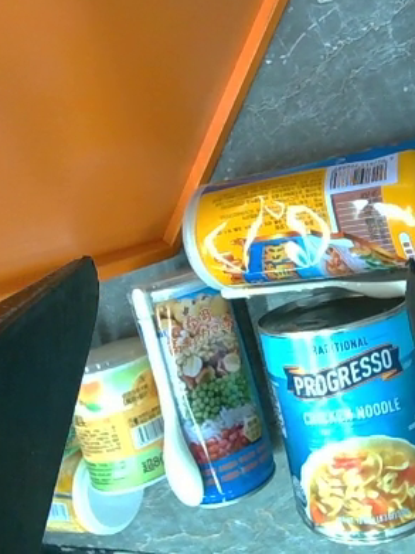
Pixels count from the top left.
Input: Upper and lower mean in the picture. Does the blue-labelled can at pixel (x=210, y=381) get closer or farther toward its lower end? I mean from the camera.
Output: Farther
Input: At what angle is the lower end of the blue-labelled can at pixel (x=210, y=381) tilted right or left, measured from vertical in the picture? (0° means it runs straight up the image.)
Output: 18° right
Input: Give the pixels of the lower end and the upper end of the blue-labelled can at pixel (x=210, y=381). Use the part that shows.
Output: (x=246, y=496) and (x=176, y=276)
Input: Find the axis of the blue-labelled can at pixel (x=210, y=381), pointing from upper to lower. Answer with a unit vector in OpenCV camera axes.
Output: (0.30, 0.95, 0.10)
